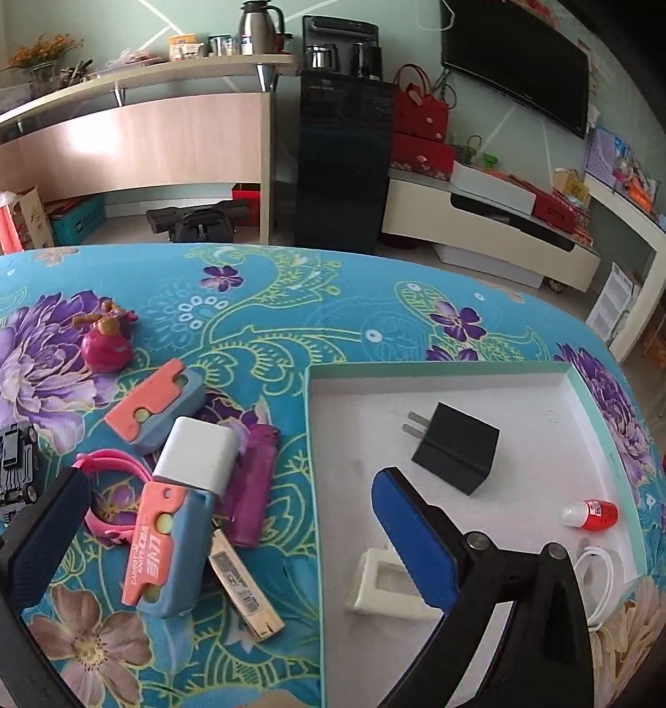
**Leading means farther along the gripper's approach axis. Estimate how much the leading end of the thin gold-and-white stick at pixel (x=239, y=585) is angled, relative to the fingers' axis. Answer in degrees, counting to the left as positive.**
30

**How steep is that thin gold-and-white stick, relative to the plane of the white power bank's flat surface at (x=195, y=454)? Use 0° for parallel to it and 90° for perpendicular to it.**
7°.

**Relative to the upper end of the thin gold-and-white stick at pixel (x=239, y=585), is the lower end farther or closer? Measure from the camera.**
Closer.

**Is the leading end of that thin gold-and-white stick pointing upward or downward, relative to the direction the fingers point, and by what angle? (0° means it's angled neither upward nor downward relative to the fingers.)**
Up by 28°.

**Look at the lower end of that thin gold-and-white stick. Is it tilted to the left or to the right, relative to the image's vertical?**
Right.

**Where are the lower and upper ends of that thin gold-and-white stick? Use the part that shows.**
(x=270, y=637) and (x=209, y=532)

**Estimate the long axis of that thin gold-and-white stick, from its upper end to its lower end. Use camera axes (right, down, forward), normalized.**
x=0.64, y=0.57, z=-0.52

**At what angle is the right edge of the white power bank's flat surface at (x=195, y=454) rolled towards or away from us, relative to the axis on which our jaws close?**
Towards by 1°.

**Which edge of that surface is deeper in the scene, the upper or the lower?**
Upper.

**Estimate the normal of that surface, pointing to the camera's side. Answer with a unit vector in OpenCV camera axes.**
x=0.21, y=-0.68, z=-0.70

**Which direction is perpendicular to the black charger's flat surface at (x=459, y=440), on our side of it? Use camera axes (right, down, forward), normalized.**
x=0.06, y=-0.74, z=-0.67

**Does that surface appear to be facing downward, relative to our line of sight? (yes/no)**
No.

